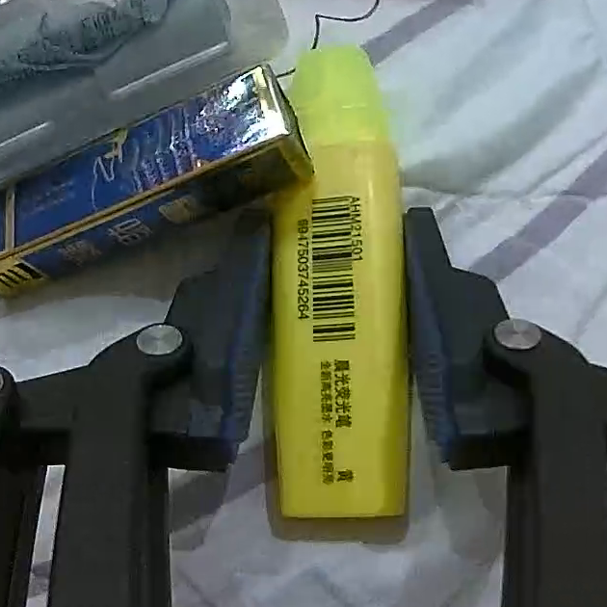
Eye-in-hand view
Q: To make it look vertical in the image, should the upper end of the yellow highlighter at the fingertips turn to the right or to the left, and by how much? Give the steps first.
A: Ends: upper (345,46); lower (336,518)
Result: Turn it to the left by 1°
